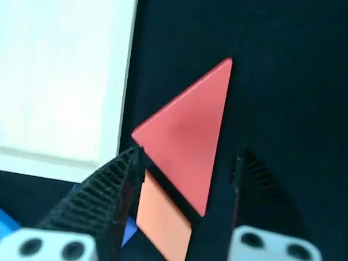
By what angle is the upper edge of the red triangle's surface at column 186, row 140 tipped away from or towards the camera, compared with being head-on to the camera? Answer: 21° towards
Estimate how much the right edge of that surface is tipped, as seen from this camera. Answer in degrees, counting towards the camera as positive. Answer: -4
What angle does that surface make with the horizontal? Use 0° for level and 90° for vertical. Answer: 1°
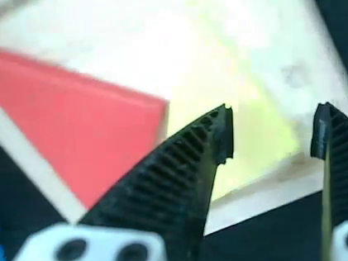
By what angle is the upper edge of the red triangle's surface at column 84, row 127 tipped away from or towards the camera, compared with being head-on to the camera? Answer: 30° towards
